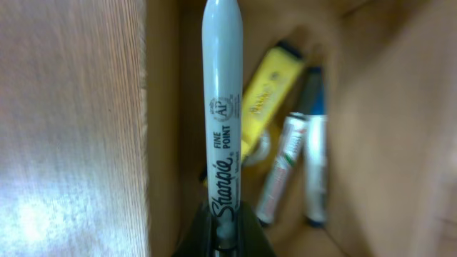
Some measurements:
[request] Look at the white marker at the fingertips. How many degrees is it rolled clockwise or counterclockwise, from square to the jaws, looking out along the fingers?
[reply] 0°
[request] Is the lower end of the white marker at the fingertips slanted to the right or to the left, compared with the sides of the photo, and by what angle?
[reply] 0°
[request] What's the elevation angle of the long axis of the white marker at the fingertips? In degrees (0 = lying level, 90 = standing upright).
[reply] 6°
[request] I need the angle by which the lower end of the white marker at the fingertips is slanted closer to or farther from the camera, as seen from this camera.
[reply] 20° farther from the camera
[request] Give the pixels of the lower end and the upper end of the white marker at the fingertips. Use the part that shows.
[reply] column 224, row 249 and column 223, row 0
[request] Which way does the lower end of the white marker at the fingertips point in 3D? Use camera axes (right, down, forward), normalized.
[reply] (0.00, 0.96, 0.28)
